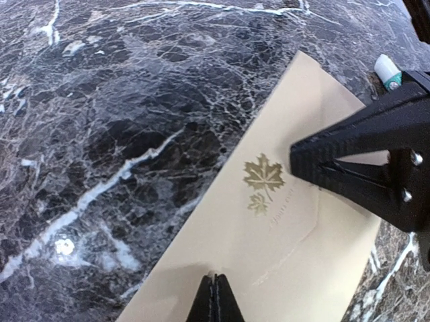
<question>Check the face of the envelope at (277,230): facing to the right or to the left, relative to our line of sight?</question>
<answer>Right</answer>
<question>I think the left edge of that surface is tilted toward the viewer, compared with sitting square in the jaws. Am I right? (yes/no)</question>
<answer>Yes</answer>
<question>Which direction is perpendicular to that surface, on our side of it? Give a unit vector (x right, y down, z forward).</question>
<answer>[0.19, -0.32, -0.93]</answer>
